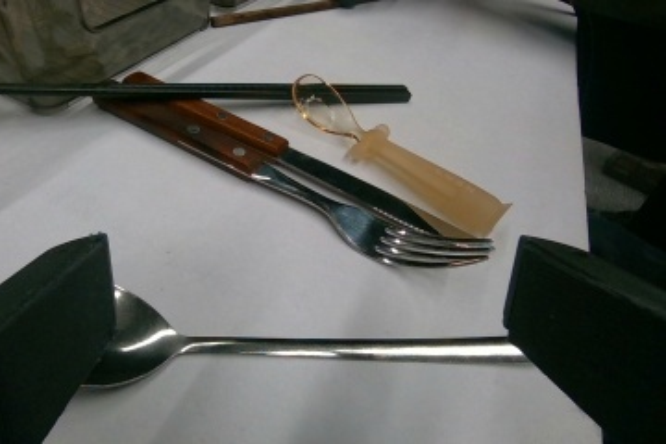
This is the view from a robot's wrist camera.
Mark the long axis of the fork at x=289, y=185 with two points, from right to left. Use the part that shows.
x=473, y=284 and x=103, y=86
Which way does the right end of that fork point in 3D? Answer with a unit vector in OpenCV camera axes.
x=0.87, y=0.48, z=-0.11
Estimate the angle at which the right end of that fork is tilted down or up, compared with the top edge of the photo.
28° down
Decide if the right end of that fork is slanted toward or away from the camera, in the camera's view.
toward
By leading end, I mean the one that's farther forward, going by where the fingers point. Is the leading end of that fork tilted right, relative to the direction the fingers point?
no
